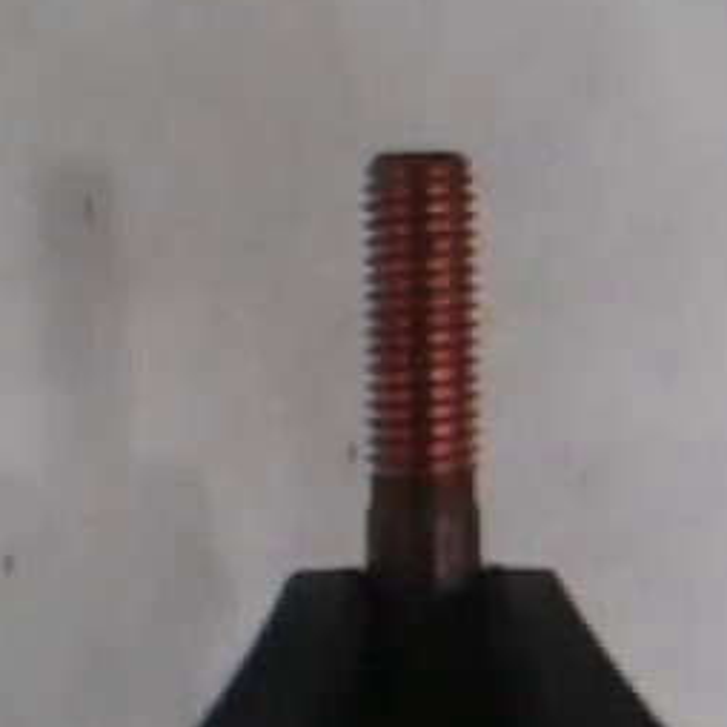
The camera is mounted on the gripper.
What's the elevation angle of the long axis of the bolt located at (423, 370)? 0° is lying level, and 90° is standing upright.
10°

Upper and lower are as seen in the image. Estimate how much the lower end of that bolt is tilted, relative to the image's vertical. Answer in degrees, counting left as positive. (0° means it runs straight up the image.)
-2

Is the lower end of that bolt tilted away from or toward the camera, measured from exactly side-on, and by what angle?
8° toward the camera

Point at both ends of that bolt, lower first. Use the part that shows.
(430, 591) and (416, 153)

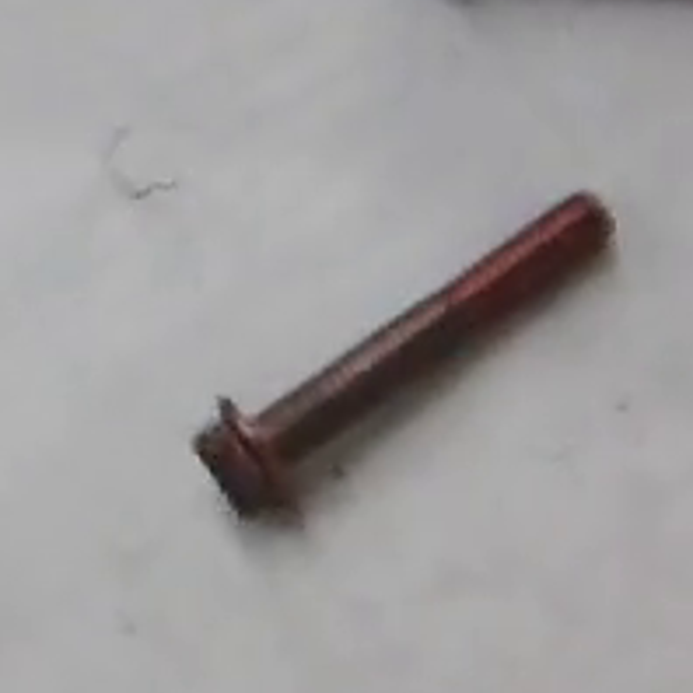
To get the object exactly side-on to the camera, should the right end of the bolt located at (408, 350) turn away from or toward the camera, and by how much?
Turn it 6° toward the camera

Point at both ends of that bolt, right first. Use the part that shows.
(608, 211) and (216, 482)

